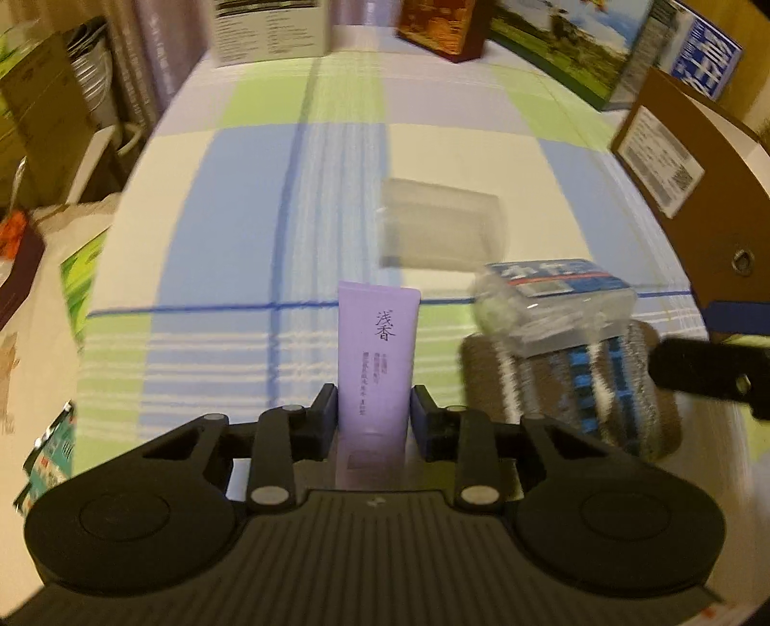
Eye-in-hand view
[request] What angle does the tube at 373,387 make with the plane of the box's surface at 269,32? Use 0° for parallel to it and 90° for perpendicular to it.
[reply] 58 deg
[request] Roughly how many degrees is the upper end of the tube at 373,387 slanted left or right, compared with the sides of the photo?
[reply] 3 deg right
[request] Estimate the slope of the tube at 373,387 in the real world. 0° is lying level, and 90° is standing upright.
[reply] 30 deg
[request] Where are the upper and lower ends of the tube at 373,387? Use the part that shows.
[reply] 380,283 and 367,491
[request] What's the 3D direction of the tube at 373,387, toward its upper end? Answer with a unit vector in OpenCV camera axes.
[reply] (0.06, -1.00, -0.06)
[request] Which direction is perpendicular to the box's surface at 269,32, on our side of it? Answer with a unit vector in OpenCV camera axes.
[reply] (0.18, 0.89, -0.42)
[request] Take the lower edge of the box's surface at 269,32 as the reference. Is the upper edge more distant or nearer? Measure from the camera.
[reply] nearer
